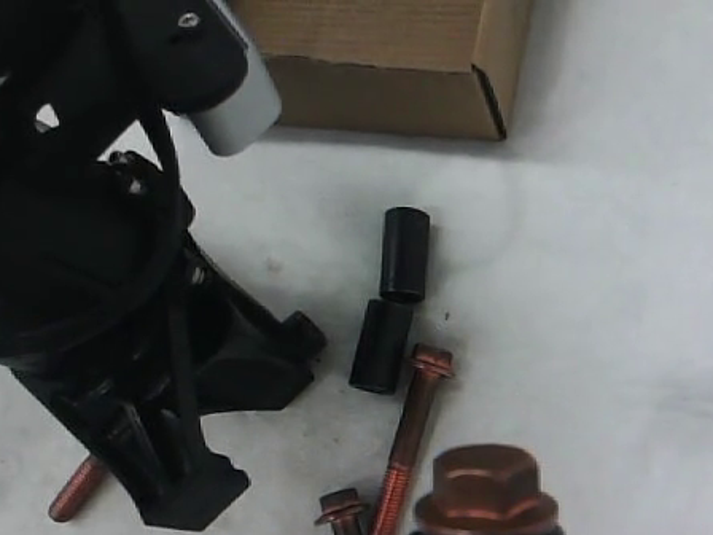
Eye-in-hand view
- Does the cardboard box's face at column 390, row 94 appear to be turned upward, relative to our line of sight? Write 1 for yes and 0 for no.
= 0
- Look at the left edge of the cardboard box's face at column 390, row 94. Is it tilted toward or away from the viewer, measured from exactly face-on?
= away
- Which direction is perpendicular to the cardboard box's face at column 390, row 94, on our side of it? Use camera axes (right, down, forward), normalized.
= x=-0.21, y=0.93, z=-0.29
